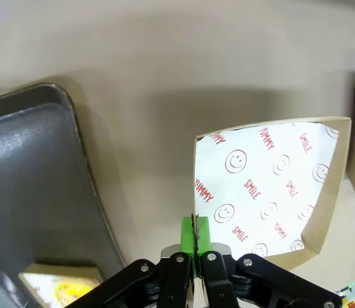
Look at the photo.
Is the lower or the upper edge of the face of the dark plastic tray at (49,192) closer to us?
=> upper
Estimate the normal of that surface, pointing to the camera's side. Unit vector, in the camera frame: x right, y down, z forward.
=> [0.05, 0.37, -0.93]
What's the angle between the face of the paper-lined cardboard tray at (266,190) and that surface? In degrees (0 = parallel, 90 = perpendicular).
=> 11°
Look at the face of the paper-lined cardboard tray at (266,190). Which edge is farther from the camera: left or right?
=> right
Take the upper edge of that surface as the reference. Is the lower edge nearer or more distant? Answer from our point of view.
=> more distant
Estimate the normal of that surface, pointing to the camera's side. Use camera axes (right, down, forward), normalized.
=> [0.21, 0.27, -0.94]
